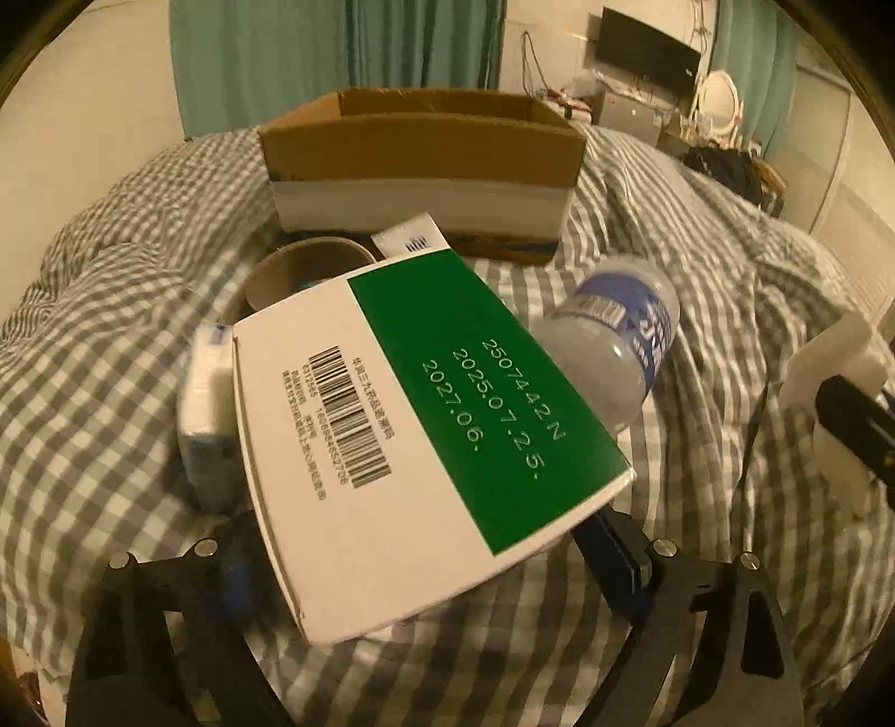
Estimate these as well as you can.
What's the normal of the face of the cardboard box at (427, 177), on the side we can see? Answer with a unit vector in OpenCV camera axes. [-0.01, 0.78, -0.63]
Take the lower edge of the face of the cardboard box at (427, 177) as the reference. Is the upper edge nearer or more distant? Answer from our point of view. nearer
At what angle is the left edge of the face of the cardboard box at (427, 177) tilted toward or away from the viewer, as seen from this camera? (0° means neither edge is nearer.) 3 degrees away from the viewer
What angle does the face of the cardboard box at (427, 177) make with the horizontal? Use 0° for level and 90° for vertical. 86 degrees
